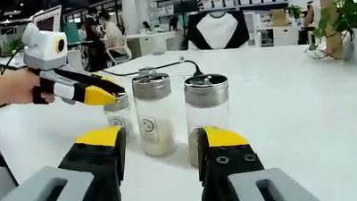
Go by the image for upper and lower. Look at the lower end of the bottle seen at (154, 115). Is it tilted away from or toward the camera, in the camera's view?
away
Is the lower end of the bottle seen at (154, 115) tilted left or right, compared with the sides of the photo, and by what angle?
6 degrees right
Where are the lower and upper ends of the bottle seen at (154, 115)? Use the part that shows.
(158, 156) and (149, 73)
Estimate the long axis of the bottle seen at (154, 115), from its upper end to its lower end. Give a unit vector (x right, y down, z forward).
x=0.07, y=0.93, z=0.36
